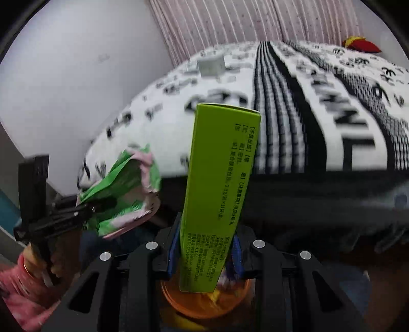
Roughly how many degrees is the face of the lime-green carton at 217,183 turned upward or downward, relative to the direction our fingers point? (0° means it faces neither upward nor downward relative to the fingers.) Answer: 4° down.
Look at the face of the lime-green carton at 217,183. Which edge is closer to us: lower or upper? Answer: Upper.
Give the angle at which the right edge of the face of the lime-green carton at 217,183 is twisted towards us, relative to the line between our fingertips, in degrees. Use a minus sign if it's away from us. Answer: 1
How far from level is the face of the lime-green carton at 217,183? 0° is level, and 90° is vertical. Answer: 60°.
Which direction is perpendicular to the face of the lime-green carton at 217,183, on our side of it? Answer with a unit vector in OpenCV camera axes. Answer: (-0.03, 0.25, -0.97)
